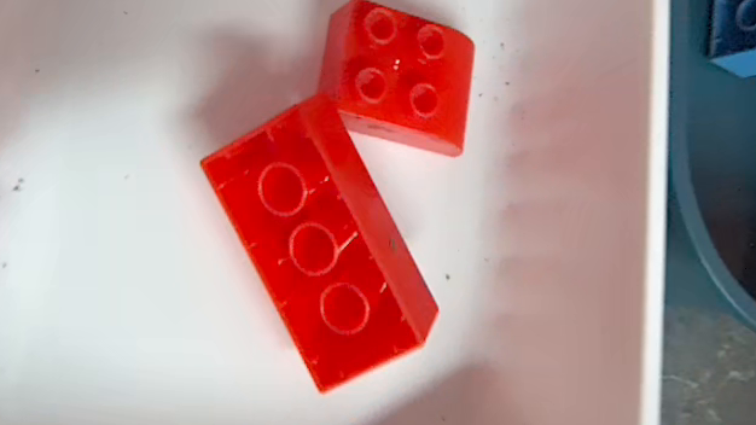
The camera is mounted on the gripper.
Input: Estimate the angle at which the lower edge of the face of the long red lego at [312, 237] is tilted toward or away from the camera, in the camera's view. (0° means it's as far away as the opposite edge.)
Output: toward by 2 degrees
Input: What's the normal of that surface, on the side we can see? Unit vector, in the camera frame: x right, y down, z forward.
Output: (-0.07, -0.07, -1.00)
